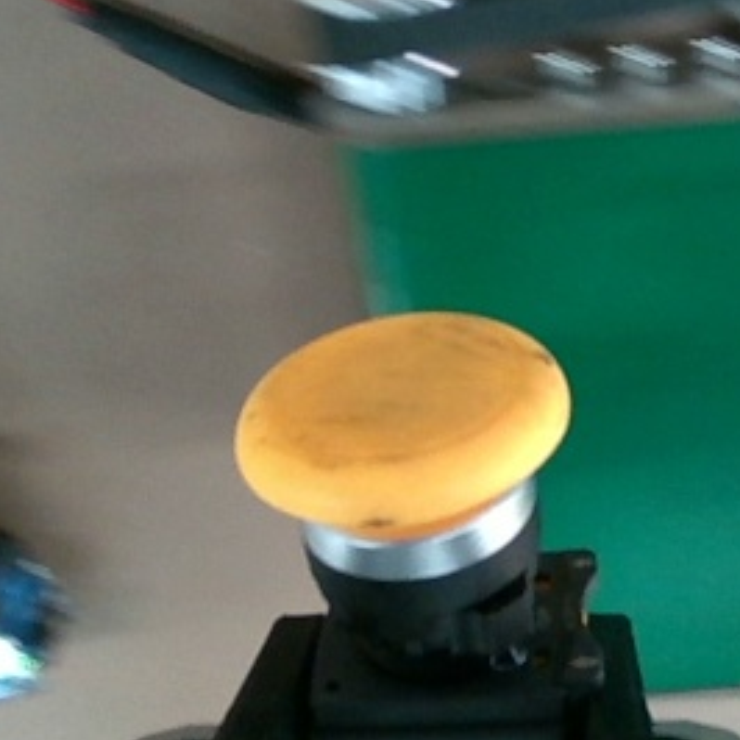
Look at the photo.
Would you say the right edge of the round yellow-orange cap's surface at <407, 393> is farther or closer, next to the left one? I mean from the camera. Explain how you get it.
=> Normal (right, down, forward): (-0.11, -0.79, -0.60)
Result: closer
